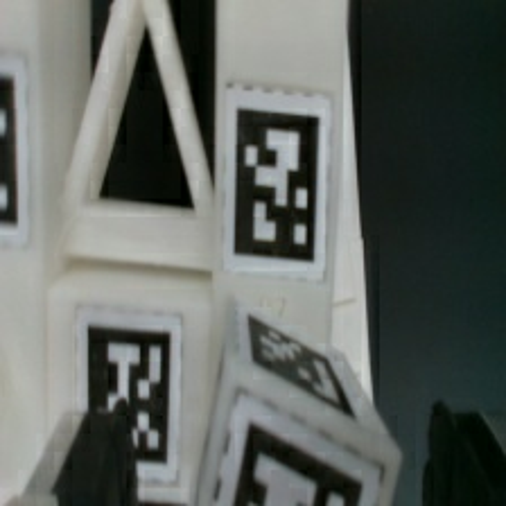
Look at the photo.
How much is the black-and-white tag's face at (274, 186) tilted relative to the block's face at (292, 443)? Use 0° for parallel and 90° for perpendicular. 2 degrees.
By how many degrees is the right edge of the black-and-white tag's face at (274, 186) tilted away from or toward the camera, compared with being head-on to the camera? Away by 6 degrees.
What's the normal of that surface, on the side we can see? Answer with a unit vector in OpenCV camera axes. [0.04, 0.17, -0.98]
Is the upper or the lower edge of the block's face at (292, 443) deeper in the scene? Lower.
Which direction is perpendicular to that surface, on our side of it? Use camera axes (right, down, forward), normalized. [0.07, 0.15, -0.99]
